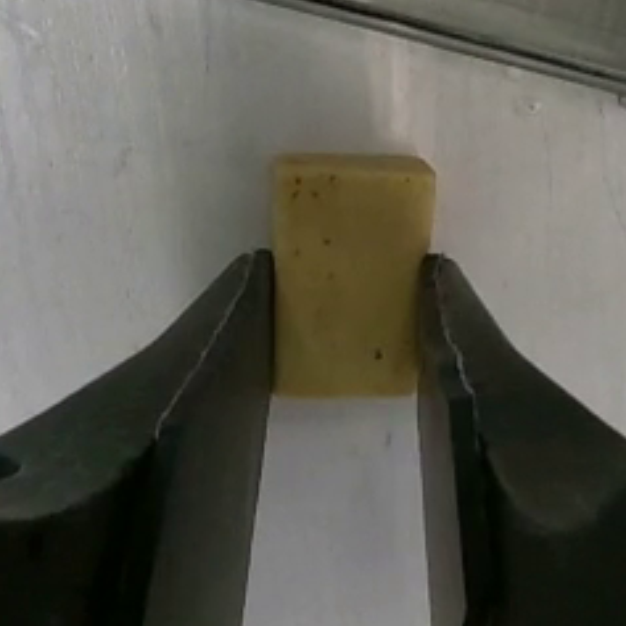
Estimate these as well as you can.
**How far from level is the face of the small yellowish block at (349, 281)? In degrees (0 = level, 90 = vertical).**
5 degrees.

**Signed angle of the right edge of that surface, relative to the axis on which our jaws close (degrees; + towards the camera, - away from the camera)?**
-6

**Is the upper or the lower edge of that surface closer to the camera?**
Upper.

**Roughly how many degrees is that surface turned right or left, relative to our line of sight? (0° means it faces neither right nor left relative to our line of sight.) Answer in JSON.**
{"direction": "right", "degrees": 4}

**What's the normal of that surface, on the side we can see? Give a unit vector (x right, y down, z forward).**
x=0.04, y=0.31, z=-0.95

